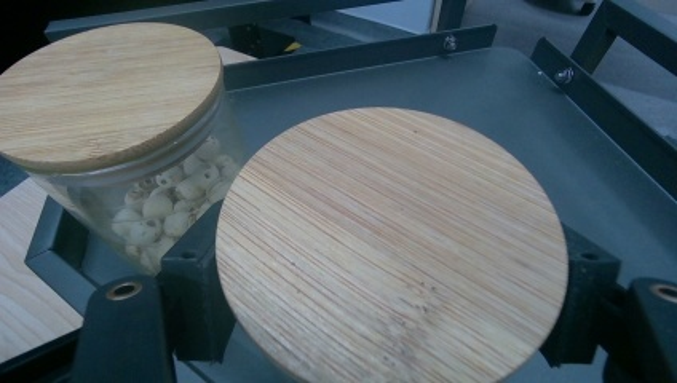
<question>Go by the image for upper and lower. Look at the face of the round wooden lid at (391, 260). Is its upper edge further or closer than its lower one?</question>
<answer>further</answer>
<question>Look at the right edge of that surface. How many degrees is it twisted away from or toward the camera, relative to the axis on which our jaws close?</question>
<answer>3° toward</answer>
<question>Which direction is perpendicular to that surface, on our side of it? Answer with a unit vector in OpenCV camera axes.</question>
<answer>(-0.03, -0.53, -0.85)</answer>
